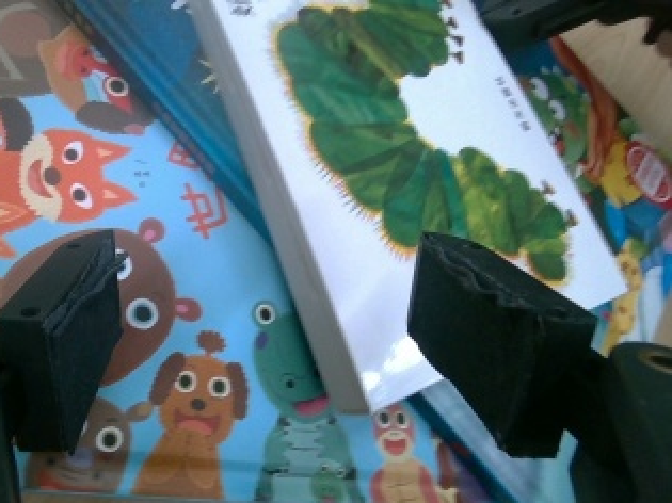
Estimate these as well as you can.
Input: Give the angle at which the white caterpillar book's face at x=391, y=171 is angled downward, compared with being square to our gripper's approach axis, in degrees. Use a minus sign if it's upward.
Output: -36
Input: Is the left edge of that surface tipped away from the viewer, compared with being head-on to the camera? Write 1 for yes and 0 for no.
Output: 0
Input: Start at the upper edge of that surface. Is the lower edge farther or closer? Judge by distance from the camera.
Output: Closer
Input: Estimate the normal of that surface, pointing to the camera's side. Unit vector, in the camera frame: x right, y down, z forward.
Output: x=0.52, y=-0.31, z=-0.80
